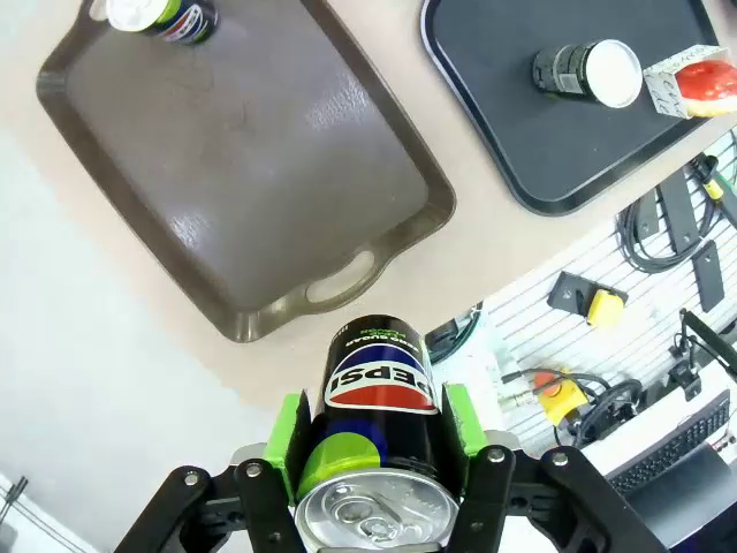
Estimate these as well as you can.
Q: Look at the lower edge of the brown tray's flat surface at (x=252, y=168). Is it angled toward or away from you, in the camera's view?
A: away from me
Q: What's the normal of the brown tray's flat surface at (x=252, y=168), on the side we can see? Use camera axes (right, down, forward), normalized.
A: [0.02, 0.44, -0.90]
